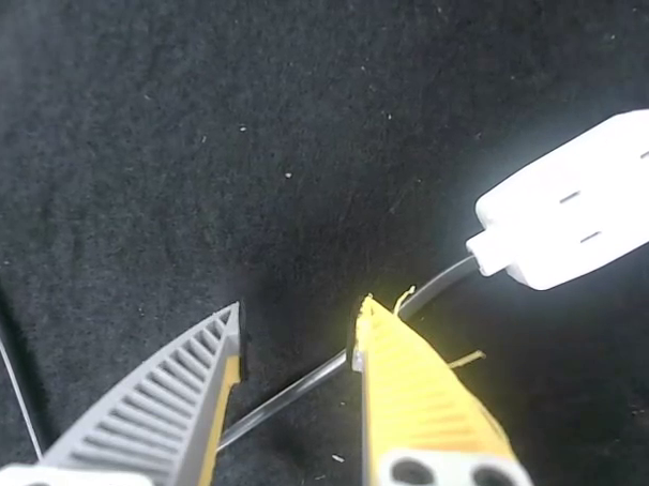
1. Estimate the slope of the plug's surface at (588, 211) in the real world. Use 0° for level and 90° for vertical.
8 degrees.
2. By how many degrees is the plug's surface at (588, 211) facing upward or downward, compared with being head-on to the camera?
9 degrees down.
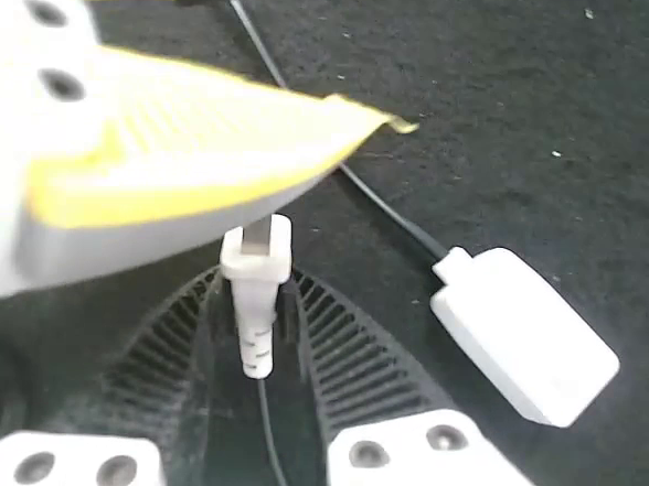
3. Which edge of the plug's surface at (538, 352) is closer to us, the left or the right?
Left.
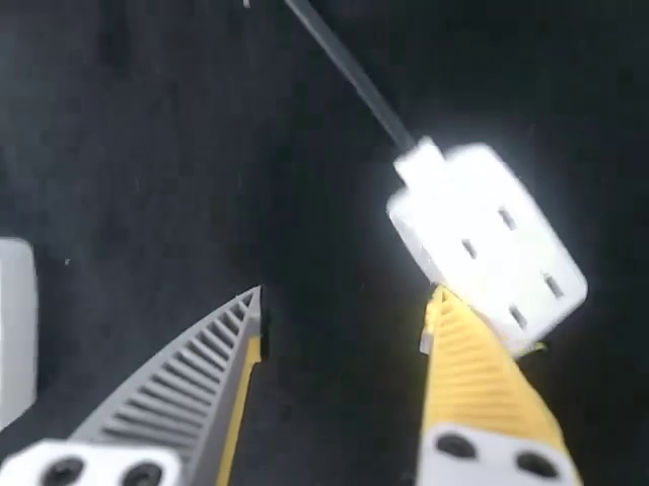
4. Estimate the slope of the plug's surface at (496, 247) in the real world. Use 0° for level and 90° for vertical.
4 degrees.
